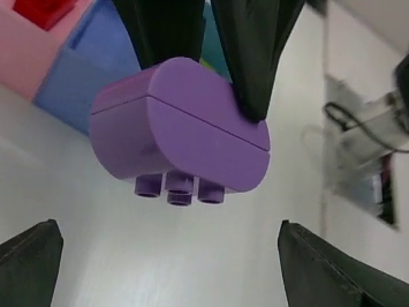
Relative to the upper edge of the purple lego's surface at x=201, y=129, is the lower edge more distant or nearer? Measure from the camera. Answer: nearer
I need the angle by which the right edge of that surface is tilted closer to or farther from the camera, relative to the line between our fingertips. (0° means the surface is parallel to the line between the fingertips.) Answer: farther from the camera by 44°
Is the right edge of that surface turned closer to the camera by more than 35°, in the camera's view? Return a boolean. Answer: false
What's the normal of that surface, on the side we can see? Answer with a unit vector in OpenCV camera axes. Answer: (0.72, -0.14, -0.68)
